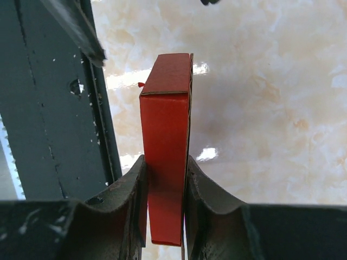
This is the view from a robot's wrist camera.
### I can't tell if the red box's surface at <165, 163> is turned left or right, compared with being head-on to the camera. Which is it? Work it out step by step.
Normal (right, down, forward): [-0.14, 0.49, -0.86]
Result: left

